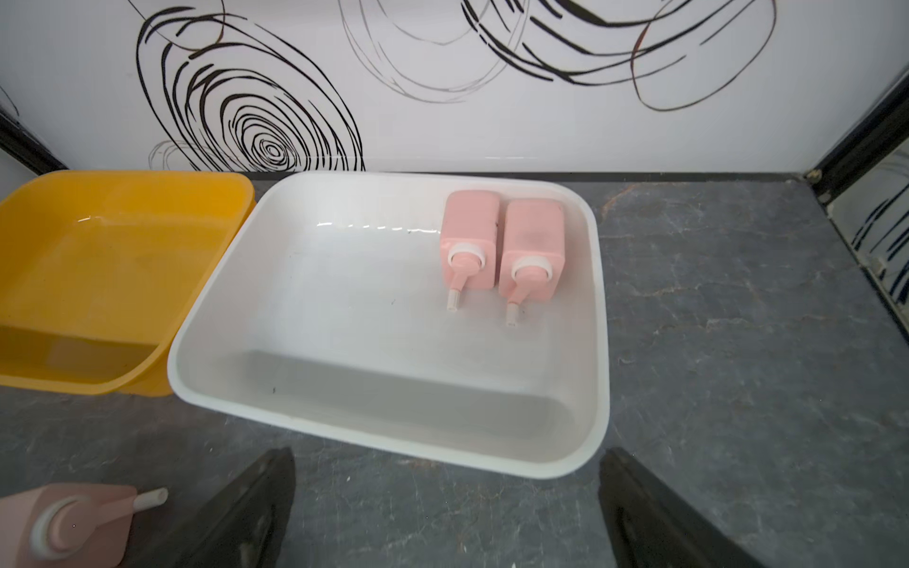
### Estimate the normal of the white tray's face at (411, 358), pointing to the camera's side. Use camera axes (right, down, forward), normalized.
[-0.08, -0.50, -0.86]

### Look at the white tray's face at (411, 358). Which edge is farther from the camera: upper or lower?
The upper edge.

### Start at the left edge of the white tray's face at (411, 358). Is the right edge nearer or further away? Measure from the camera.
Nearer.

